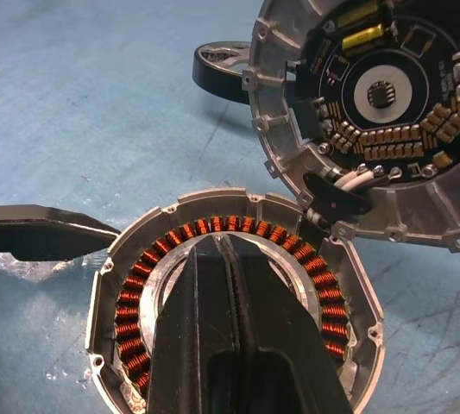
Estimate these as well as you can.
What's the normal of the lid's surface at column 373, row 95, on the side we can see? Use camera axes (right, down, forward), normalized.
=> [-0.68, 0.36, -0.64]
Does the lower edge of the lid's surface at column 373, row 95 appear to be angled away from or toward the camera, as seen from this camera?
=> away
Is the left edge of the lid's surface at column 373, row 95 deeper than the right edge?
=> yes
